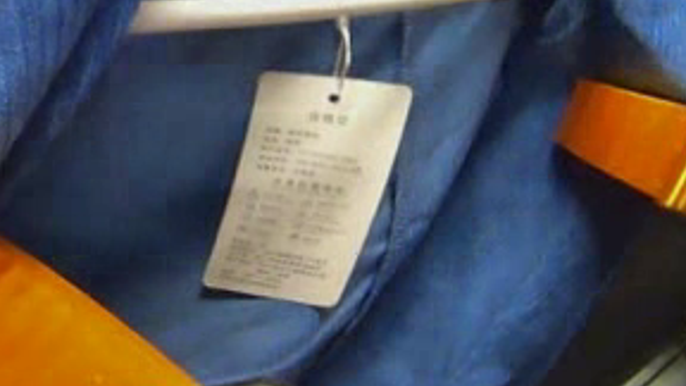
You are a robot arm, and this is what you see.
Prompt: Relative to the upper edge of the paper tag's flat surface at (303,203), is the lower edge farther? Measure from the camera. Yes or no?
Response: yes

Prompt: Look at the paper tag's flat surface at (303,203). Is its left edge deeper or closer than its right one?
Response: closer

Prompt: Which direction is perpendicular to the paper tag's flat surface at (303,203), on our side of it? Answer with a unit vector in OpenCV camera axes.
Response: [0.24, 0.39, -0.89]

